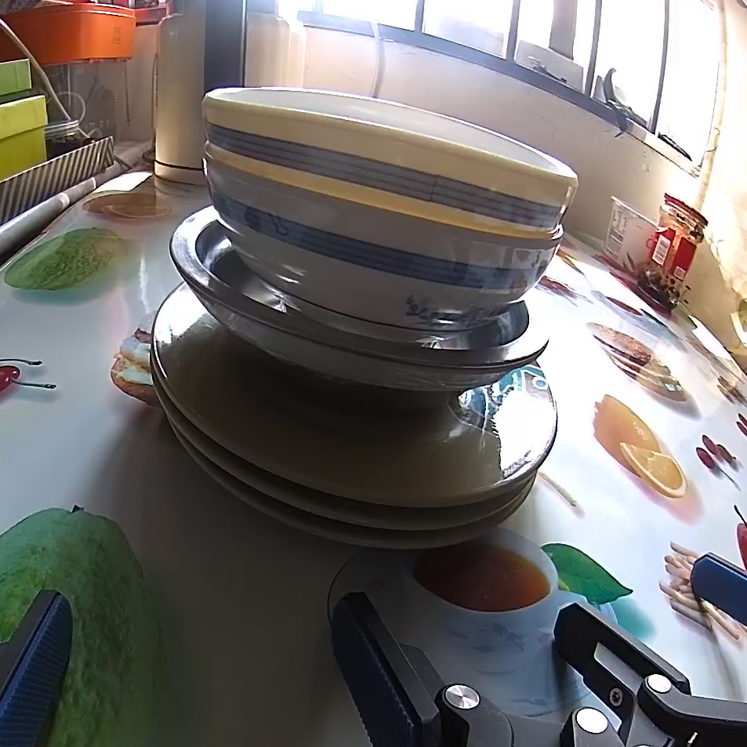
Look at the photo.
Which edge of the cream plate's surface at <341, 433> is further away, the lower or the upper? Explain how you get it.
Normal (right, down, forward): (0.26, -0.80, -0.55)
Result: the upper edge
